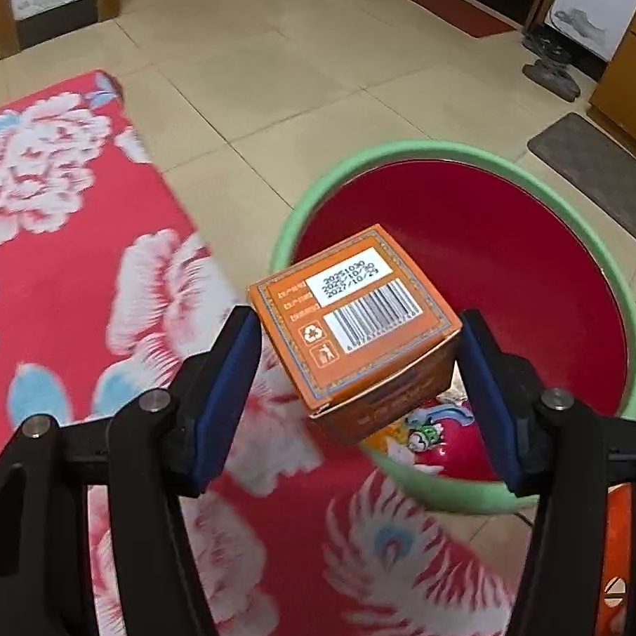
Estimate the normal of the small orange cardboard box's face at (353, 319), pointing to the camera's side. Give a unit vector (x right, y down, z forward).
(-0.14, -0.43, -0.89)
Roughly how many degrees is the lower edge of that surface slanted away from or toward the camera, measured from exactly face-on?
Toward by 25°.
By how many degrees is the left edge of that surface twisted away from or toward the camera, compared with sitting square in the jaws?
Away by 4°.
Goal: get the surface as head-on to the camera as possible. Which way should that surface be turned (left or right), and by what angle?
Turn it right by 5°.
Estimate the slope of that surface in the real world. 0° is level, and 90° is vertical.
14°.
